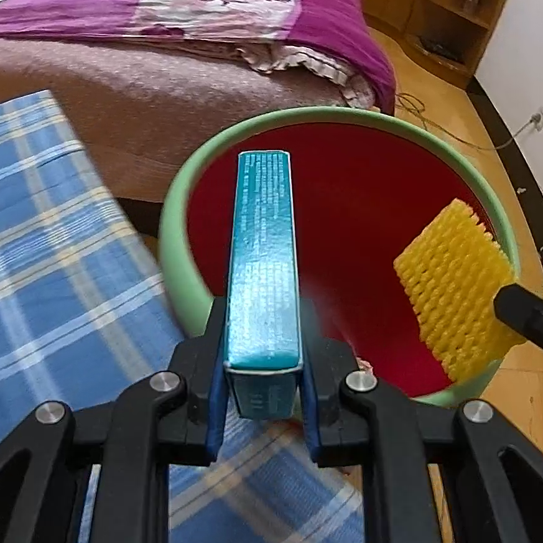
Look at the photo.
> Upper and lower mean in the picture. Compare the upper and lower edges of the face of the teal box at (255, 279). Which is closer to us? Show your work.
Normal (right, down, forward): [-0.04, -0.58, -0.81]
Result: lower
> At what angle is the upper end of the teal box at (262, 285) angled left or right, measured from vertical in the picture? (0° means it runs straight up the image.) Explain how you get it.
Ends: upper (259, 151); lower (265, 419)
Result: 1 degree left
